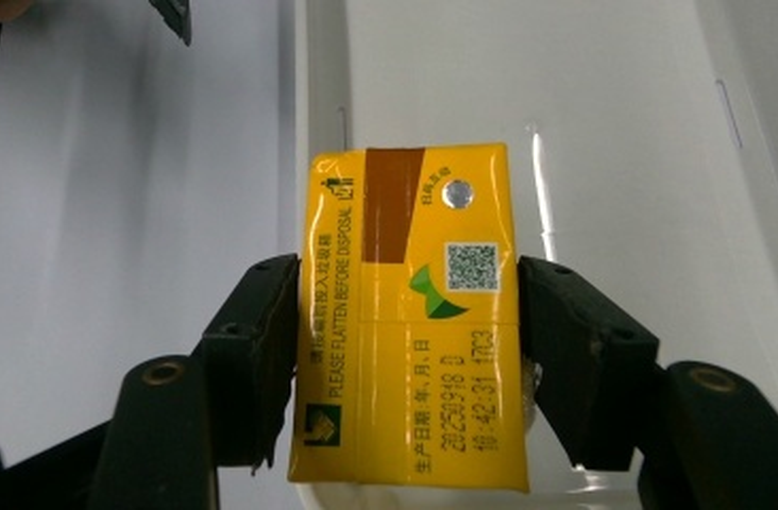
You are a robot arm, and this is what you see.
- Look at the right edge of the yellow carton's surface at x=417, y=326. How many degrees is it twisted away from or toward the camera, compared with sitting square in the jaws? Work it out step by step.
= Normal (right, down, forward): x=-0.07, y=-0.27, z=-0.96
Line between the fingertips: x=1.00, y=0.01, z=0.07
Result: Toward the camera by 8°
